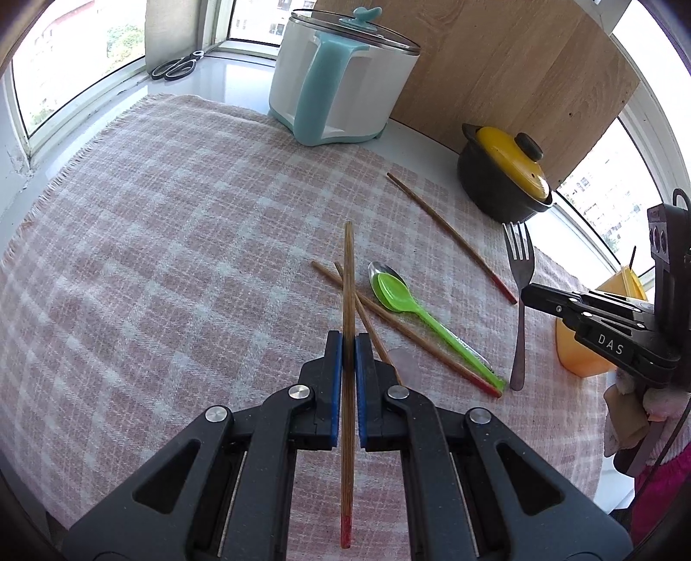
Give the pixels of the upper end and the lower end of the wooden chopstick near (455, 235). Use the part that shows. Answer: (387, 173) and (516, 303)
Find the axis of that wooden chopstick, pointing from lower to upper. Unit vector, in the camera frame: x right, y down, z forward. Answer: [-0.71, -0.70, 0.09]
